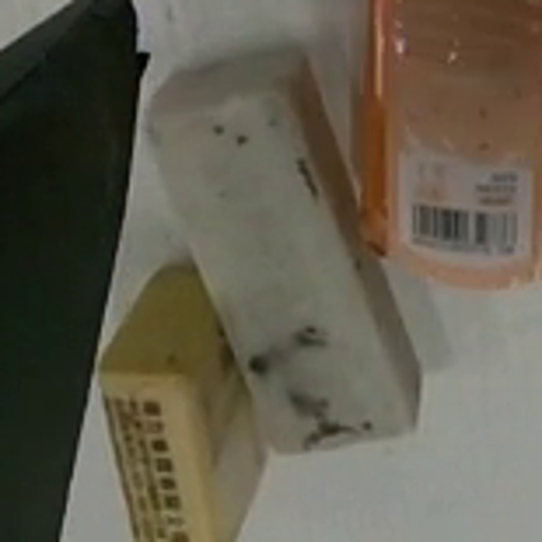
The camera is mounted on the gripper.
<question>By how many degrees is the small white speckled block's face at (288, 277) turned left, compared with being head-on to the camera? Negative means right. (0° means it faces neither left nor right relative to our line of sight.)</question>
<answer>13</answer>
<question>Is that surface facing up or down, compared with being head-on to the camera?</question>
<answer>Down.</answer>
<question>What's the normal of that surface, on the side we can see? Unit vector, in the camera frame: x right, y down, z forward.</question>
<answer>x=-0.20, y=0.54, z=-0.82</answer>
